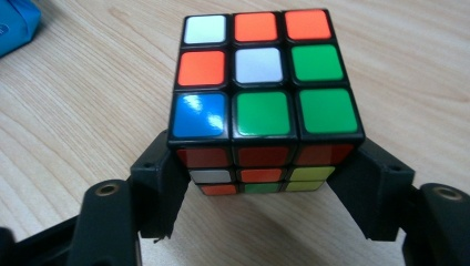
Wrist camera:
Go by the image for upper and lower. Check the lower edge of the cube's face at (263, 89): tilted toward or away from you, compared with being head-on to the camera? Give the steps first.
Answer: Normal (right, down, forward): (-0.05, -0.41, -0.91)
Result: Toward
